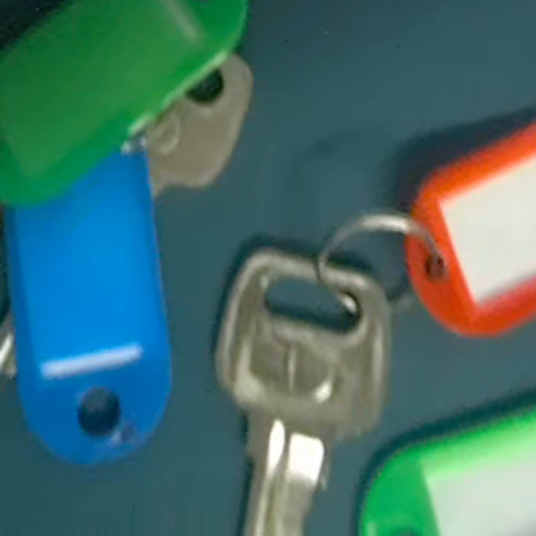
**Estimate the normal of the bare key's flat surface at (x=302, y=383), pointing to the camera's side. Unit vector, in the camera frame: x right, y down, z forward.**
[0.10, 0.24, -0.97]

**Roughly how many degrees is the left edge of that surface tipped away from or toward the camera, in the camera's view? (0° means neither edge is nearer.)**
7 deg toward the camera.

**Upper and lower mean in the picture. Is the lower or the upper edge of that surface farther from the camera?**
The lower edge.

